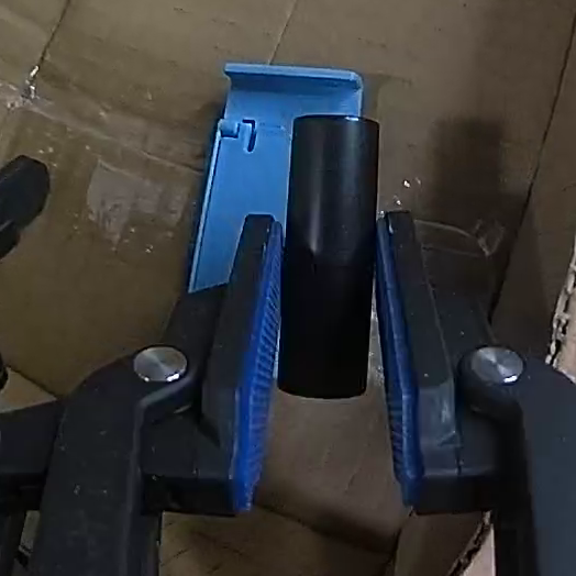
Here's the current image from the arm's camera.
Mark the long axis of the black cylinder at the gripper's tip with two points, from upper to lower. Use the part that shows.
(x=336, y=116) and (x=321, y=398)
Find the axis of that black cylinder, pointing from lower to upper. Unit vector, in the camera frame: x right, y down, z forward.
(0.06, -0.99, -0.11)
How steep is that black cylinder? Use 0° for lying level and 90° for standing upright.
7°
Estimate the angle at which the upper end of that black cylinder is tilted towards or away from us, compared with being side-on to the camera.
towards by 4°
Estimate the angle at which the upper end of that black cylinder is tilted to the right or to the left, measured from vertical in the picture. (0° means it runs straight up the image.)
right by 3°
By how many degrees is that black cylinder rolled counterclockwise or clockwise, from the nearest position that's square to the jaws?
CW by 3°
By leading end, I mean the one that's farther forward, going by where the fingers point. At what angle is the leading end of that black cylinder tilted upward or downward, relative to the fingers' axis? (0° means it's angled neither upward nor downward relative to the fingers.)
up by 62°
